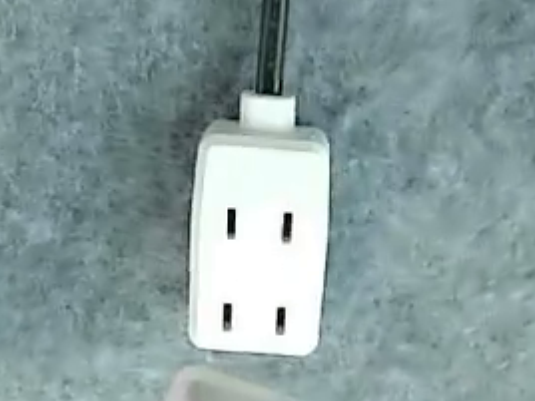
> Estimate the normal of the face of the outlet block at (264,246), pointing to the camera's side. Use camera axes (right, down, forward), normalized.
(0.05, 0.18, -0.98)
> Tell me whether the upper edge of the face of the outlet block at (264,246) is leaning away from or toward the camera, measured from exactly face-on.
Toward
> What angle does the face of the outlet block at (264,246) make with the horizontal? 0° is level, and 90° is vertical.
8 degrees
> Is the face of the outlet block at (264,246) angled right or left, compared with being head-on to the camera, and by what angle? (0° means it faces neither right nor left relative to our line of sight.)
Right by 3 degrees
